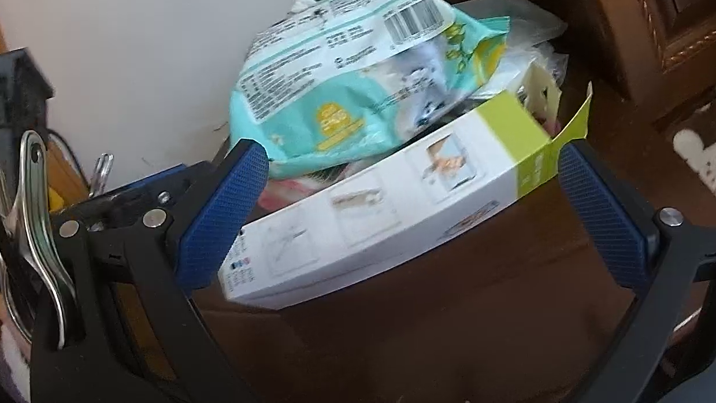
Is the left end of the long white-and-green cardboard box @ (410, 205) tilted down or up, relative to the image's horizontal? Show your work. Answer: Ends: left (220, 288); right (584, 90)
Result: Down.
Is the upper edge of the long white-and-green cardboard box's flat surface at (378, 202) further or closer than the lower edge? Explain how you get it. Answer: Normal (right, down, forward): [-0.35, -0.29, -0.89]
Result: Further.
